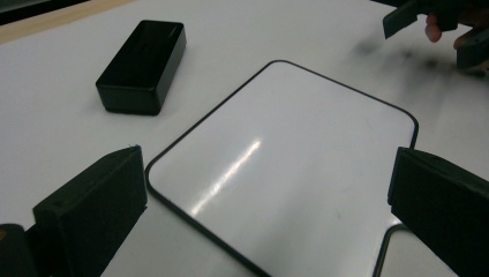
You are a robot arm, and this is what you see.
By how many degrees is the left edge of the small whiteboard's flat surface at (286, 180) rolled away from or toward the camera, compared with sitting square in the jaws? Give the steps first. Normal (right, down, forward): (0.07, -0.66, -0.75)
Line between the fingertips: (1.00, 0.00, 0.00)
Result: 4° toward
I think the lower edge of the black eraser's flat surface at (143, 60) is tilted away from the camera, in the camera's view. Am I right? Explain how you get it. Normal (right, down, forward): (0.09, -0.66, -0.74)
Result: no
